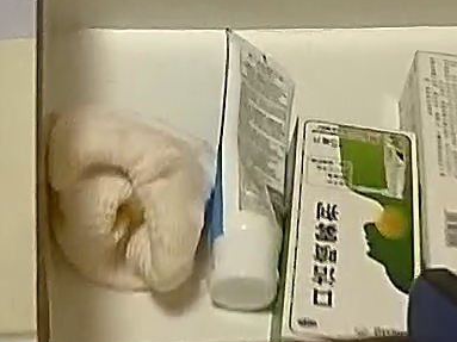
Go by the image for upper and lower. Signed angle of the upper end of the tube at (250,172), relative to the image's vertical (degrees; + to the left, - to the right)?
-5
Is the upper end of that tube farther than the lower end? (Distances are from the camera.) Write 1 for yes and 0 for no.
1
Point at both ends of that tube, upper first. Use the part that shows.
(261,34) and (237,310)
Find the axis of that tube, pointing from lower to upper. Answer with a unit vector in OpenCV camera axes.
x=0.08, y=-0.74, z=0.67
